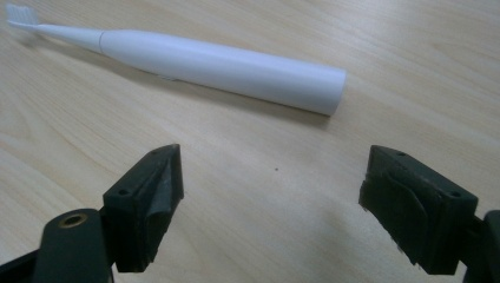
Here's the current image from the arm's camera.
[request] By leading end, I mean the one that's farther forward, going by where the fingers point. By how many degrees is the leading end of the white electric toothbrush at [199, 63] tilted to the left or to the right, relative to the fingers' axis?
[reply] to the left by 74°
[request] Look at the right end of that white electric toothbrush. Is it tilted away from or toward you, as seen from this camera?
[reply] toward me
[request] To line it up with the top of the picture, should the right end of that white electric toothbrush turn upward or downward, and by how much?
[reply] turn it upward by 12°
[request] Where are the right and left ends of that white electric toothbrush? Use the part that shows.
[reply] [342, 94] and [8, 22]
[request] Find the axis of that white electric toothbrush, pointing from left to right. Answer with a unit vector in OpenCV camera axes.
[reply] (0.95, 0.26, -0.19)
